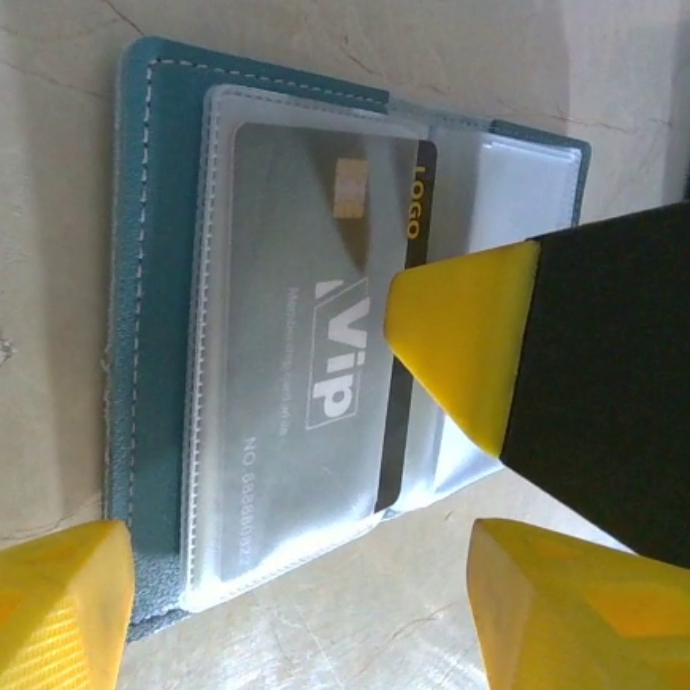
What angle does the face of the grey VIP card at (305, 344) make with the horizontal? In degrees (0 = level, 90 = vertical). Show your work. Normal (right, down, forward): x=0.69, y=0.21, z=-0.69
Up: x=0.73, y=0.23, z=-0.65
Result: 4°
